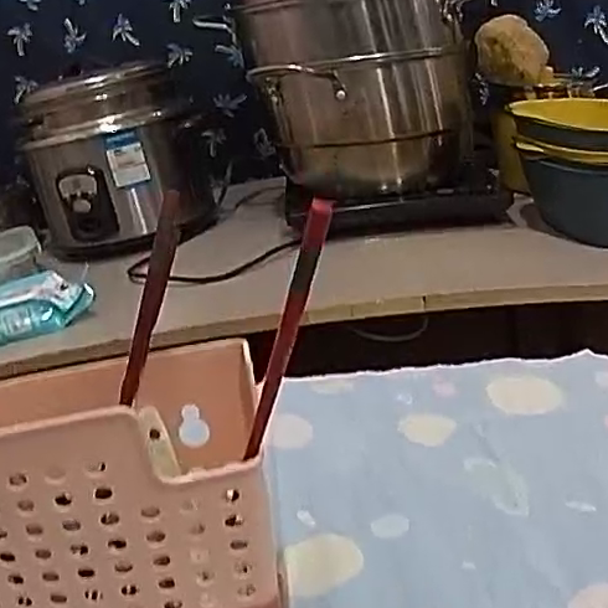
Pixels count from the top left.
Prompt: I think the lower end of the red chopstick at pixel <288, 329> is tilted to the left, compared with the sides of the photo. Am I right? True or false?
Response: True

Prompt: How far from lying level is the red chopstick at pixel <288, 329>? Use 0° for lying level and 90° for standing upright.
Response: 62 degrees

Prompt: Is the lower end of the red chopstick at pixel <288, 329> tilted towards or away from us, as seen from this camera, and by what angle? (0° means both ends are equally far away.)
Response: 40 degrees away

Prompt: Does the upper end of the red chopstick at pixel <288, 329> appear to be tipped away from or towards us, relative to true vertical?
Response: Towards

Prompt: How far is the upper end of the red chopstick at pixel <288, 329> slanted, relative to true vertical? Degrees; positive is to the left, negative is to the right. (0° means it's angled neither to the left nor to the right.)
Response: -21

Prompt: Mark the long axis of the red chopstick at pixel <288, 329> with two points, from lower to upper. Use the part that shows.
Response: <248, 460> and <324, 198>

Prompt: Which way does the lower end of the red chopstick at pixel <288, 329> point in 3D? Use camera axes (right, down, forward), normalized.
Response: [-0.24, 0.77, 0.60]

